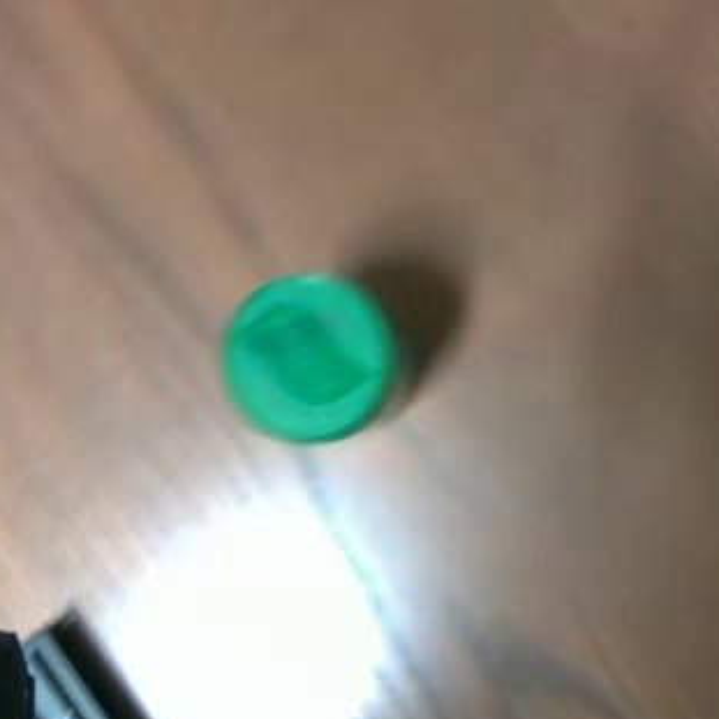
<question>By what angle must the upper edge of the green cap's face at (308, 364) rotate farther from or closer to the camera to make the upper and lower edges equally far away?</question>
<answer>turn it closer to the camera by 5 degrees</answer>
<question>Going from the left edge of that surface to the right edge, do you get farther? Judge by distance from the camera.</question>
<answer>no</answer>
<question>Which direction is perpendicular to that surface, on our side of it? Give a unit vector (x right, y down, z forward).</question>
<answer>[-0.13, -0.09, -0.99]</answer>
